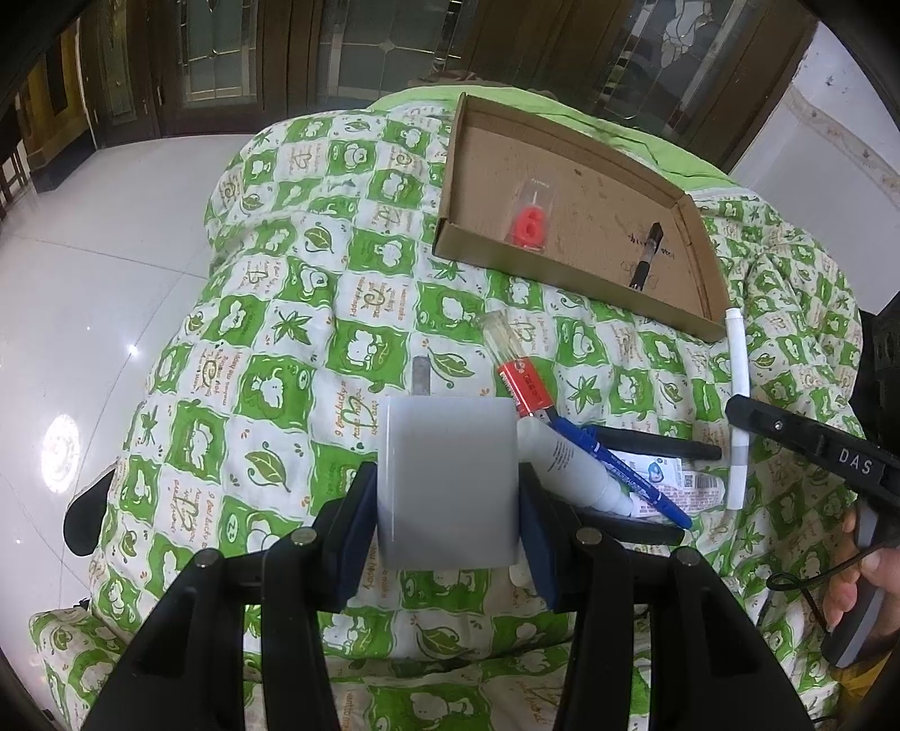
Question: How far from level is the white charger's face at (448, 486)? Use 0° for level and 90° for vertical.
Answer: 17 degrees

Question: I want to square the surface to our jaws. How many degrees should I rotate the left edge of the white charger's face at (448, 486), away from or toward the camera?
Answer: Turn it away from the camera by 4 degrees

